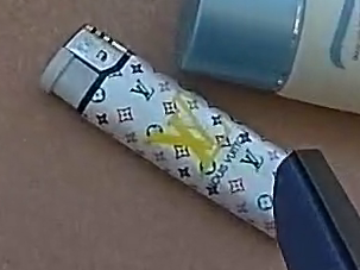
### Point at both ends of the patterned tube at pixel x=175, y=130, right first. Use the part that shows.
x=291, y=211 and x=60, y=46

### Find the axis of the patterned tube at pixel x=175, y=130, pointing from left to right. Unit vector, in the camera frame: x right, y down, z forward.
[0.81, 0.58, 0.00]

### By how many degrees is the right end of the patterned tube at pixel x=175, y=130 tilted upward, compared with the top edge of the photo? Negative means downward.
-35

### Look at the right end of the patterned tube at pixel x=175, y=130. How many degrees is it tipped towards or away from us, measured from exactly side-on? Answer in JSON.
{"direction": "towards", "degrees": 1}

